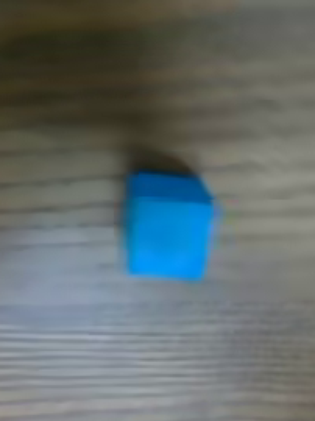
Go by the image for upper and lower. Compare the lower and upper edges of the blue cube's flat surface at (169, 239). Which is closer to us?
The upper edge.
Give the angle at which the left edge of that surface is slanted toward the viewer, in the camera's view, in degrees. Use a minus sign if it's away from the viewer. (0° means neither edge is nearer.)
6
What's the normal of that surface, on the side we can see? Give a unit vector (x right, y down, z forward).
x=0.09, y=0.28, z=-0.96
